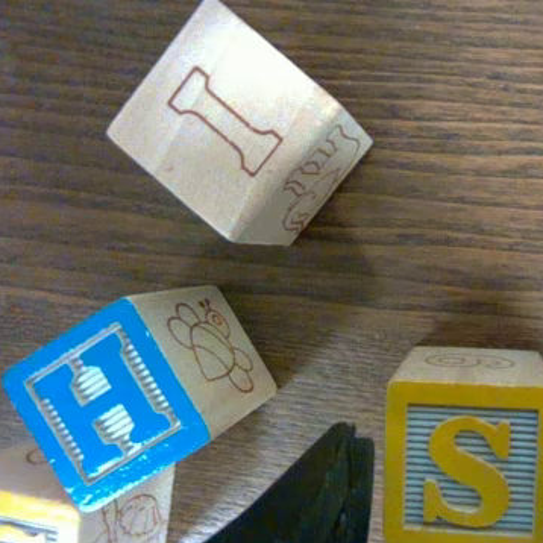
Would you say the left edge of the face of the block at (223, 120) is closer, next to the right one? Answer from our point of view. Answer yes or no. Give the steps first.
Normal (right, down, forward): x=-0.35, y=0.12, z=-0.93
Result: no
